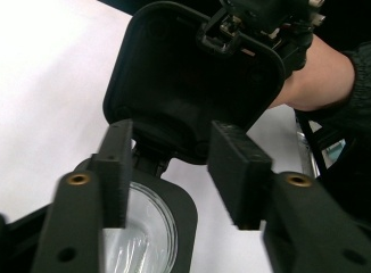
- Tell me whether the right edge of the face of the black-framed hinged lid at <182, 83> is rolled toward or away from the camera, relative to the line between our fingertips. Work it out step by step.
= Normal (right, down, forward): [-0.09, 0.56, -0.82]
Line between the fingertips: [0.99, 0.00, 0.15]
Result: toward the camera
